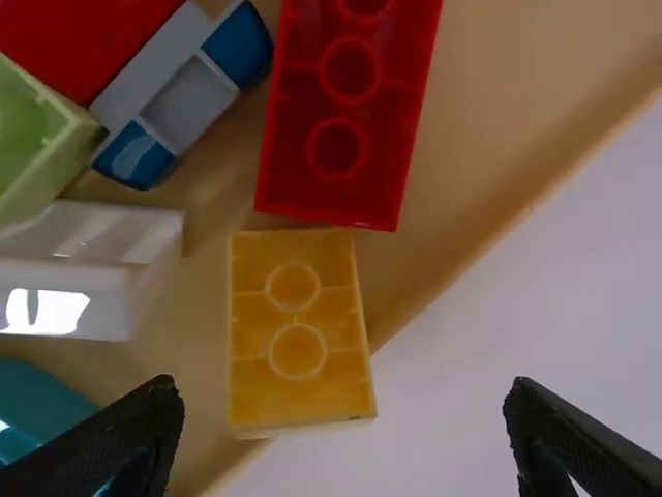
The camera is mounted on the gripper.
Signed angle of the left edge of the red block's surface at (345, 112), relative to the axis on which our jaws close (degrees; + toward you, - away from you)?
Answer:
5
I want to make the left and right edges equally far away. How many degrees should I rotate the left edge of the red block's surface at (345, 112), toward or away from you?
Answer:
Turn it away from me by 6 degrees.
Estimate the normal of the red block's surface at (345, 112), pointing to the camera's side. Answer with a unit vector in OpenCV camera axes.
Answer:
(0.07, 0.22, -0.97)
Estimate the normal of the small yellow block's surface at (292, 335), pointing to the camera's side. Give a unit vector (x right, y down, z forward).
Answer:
(0.04, -0.50, -0.86)
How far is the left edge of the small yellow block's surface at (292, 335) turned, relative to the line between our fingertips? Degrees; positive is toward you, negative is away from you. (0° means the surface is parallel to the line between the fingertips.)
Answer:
4
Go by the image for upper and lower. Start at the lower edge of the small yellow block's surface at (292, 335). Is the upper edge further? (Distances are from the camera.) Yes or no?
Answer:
Yes.
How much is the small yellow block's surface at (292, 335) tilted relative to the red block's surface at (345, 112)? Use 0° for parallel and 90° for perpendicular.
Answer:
43 degrees.
